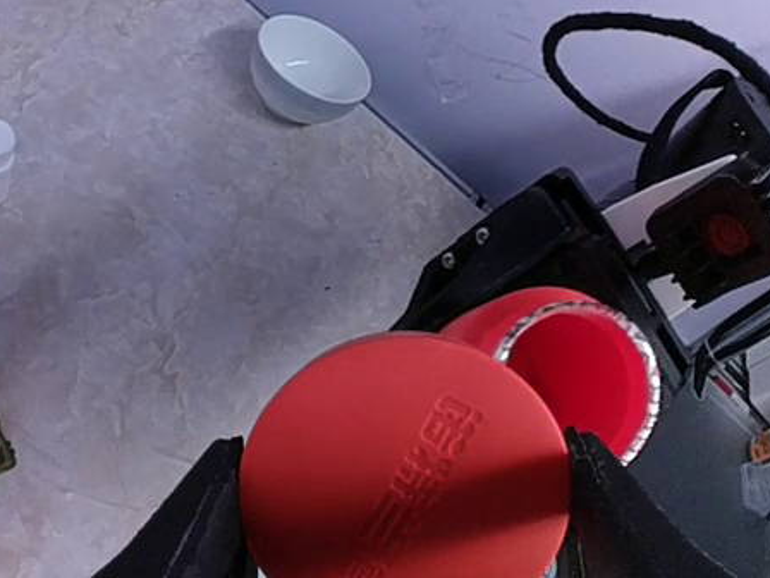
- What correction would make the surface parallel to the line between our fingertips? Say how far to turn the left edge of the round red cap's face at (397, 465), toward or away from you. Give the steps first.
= Normal (right, down, forward): x=0.00, y=0.01, z=-1.00
Line between the fingertips: x=1.00, y=-0.02, z=-0.03
Result: turn it 1° away from me
